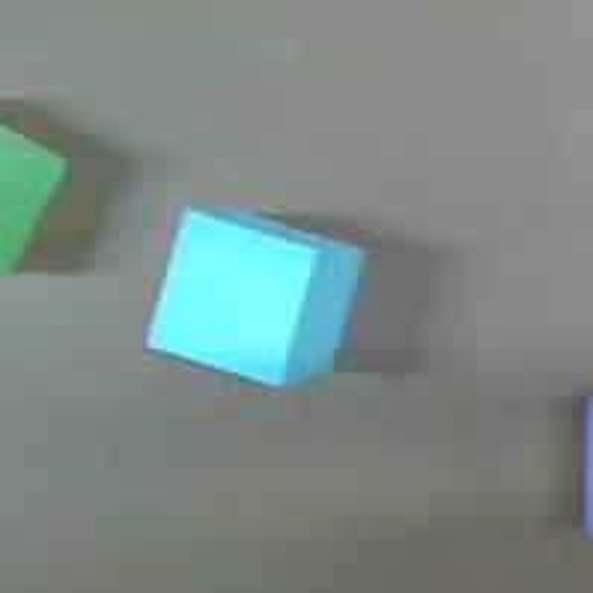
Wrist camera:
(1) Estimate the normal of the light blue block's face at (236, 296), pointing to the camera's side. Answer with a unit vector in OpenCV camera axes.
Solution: x=-0.39, y=0.03, z=-0.92
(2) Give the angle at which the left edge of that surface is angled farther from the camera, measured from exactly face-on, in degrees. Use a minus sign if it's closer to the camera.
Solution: 25
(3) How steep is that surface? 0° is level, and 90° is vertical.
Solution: 1°
